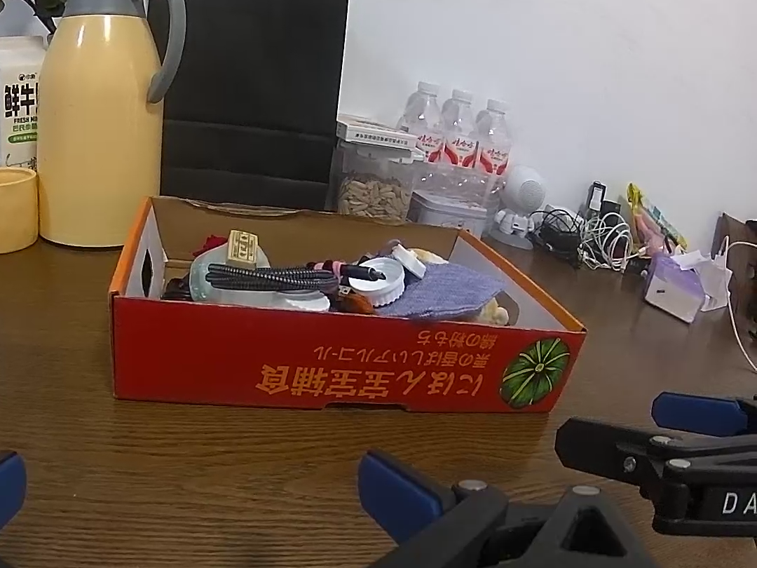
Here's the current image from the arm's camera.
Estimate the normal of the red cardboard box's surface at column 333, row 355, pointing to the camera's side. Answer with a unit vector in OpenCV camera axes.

[0.29, 0.45, -0.84]

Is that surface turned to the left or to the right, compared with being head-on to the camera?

Right.

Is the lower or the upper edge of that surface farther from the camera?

Lower.

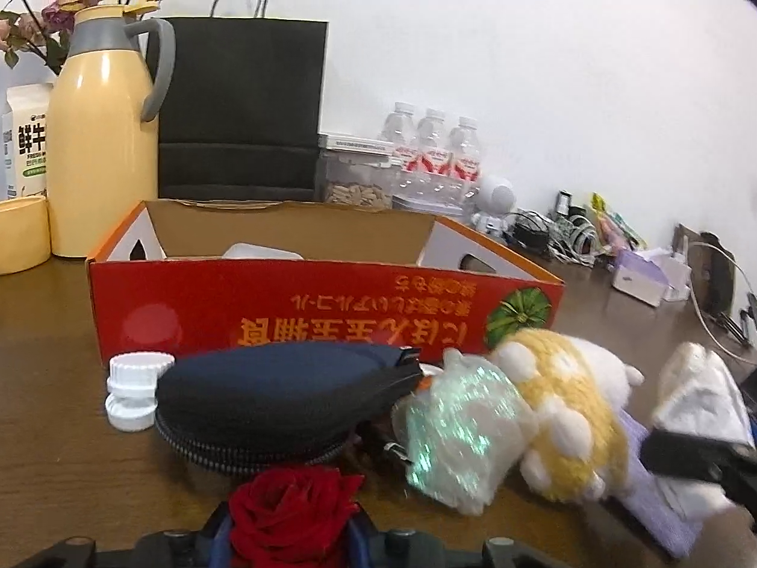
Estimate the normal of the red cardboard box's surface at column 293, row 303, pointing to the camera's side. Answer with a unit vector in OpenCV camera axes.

[0.33, 0.39, -0.86]

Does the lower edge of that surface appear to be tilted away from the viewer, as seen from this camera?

Yes.

